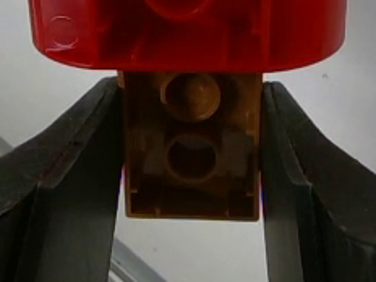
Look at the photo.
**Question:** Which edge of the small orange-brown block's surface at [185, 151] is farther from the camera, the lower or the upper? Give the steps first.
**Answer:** Normal (right, down, forward): (-0.08, 0.49, -0.87)
Result: The lower edge.

